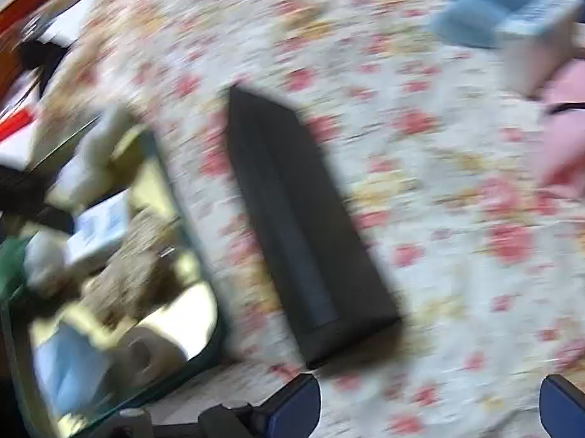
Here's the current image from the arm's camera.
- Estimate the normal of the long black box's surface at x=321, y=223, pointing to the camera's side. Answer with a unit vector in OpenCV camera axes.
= (0.63, -0.59, -0.50)
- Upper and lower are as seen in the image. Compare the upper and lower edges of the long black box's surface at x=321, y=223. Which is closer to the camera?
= Lower
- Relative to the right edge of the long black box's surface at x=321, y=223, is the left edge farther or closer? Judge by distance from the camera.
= Closer
